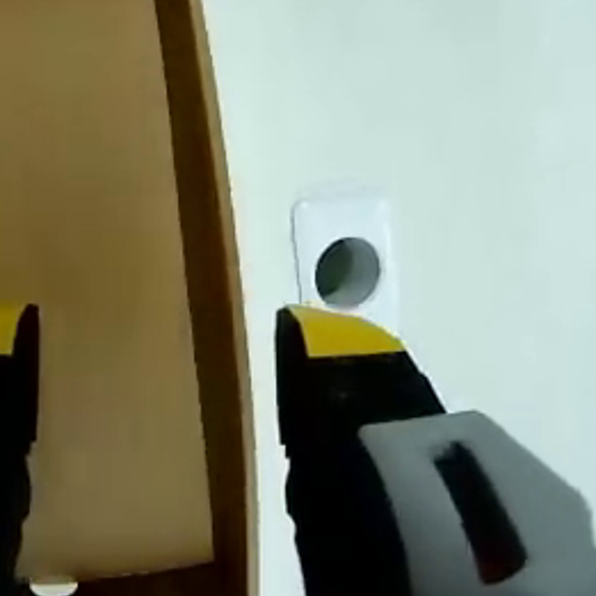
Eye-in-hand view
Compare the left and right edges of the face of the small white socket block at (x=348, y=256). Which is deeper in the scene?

right

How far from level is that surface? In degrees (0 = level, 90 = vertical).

1 deg

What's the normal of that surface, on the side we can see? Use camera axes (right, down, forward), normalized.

(0.33, 0.18, -0.93)

